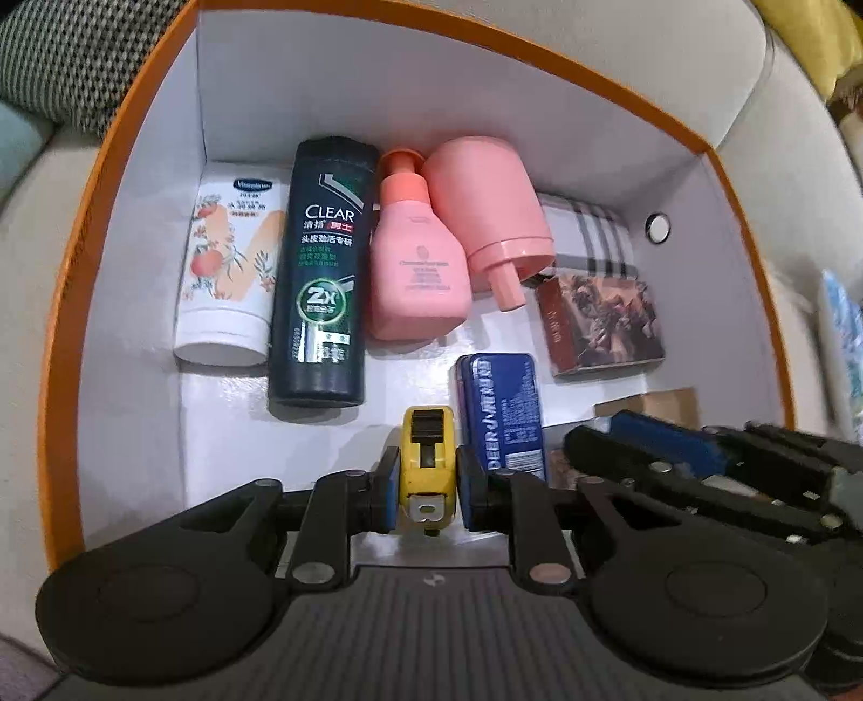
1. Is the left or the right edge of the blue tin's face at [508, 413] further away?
The right edge
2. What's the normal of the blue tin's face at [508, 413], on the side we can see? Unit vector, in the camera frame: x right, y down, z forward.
x=0.32, y=-0.23, z=-0.92
